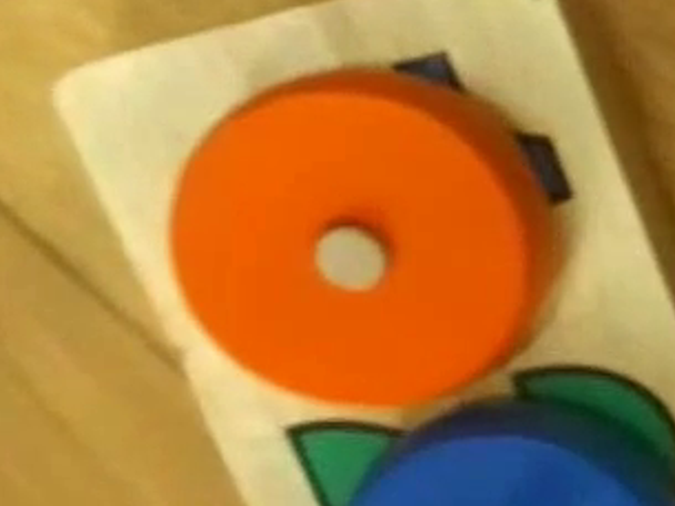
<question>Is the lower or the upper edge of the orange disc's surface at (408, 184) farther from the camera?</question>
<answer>lower</answer>
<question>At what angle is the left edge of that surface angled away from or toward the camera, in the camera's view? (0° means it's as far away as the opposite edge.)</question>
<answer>away by 20 deg</answer>
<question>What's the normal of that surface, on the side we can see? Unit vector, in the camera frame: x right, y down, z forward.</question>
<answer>x=-0.35, y=0.30, z=-0.89</answer>
